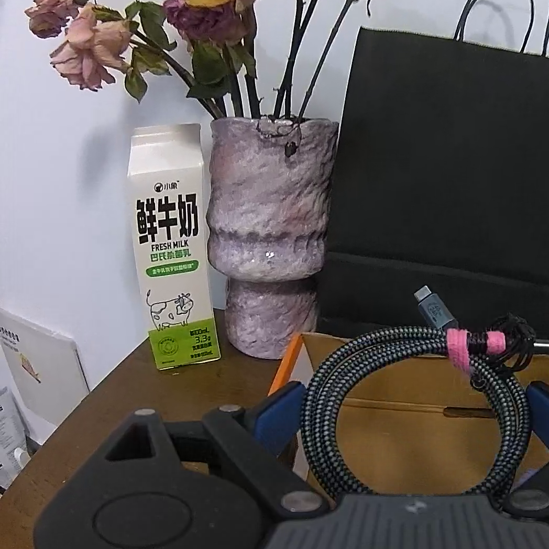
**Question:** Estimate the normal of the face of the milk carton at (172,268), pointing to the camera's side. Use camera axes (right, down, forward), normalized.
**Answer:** x=0.27, y=0.34, z=-0.90

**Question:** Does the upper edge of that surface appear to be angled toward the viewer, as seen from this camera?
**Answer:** Yes

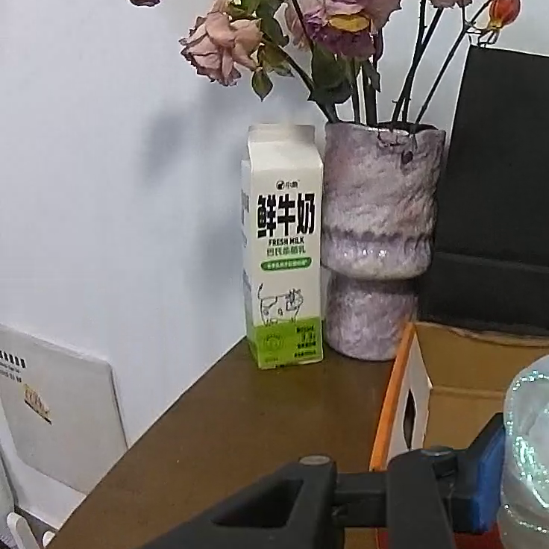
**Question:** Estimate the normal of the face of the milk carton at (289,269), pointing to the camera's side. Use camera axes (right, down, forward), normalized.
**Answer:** x=0.19, y=0.29, z=-0.94

